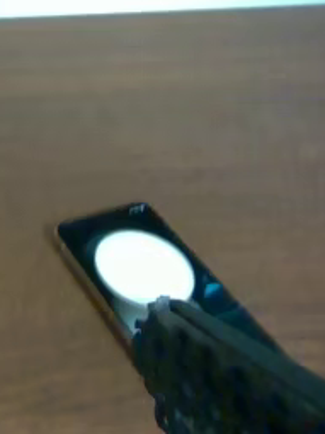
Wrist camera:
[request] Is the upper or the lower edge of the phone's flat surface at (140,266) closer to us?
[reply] the lower edge
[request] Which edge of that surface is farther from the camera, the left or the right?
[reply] the right edge
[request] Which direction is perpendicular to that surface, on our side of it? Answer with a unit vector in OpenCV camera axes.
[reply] (0.27, -0.68, -0.68)
